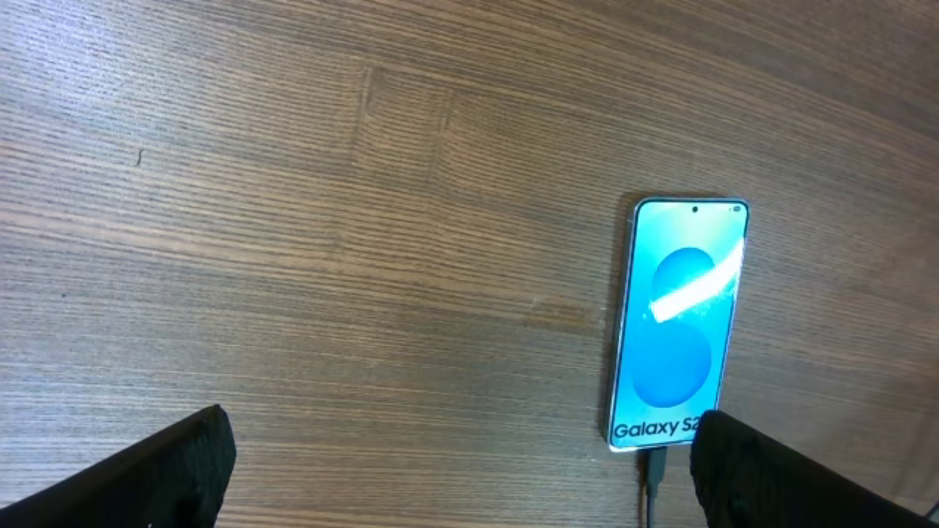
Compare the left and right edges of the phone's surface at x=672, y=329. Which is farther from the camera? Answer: The right edge.
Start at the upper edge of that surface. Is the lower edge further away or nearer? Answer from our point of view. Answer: Further away.
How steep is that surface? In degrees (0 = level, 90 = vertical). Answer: 2°.
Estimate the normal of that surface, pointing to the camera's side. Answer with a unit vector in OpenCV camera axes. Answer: [0.19, 0.21, -0.96]
